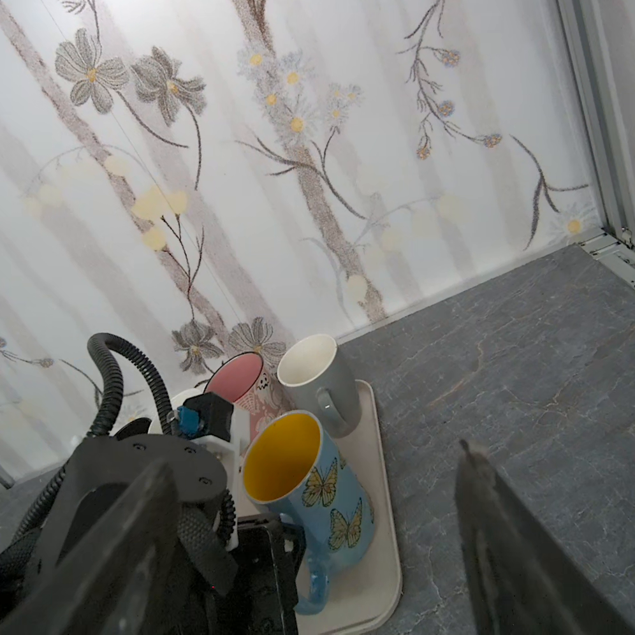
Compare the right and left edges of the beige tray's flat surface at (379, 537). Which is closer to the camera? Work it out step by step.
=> Normal (right, down, forward): x=-0.44, y=-0.74, z=-0.51
Result: Right.
